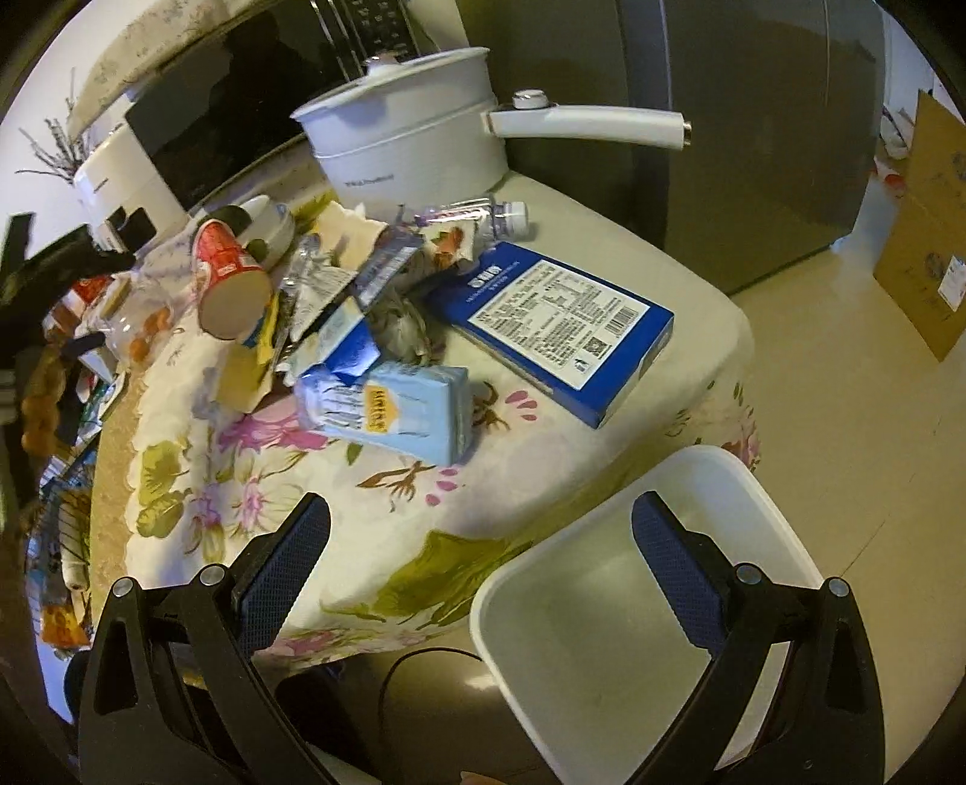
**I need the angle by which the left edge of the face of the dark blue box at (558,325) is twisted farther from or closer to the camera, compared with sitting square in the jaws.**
Farther by 15°.

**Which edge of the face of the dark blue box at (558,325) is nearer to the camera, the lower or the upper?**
Lower.

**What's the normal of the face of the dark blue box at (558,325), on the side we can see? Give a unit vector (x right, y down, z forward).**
(-0.25, -0.51, -0.82)

